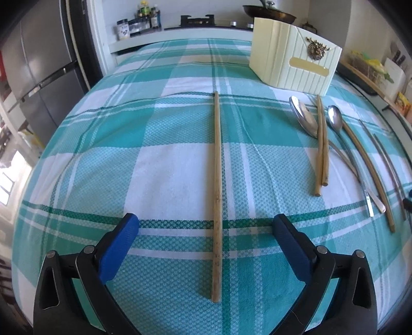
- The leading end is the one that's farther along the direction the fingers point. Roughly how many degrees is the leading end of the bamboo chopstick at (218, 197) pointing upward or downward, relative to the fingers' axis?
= Up by 39°
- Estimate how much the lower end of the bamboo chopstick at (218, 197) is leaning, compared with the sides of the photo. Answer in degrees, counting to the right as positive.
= 0
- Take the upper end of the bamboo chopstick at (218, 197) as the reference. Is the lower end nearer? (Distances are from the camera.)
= Yes
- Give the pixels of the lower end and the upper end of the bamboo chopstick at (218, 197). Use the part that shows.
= (215, 302) and (216, 91)
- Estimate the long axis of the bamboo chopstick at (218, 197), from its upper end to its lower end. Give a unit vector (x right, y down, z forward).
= x=-0.04, y=0.80, z=-0.60
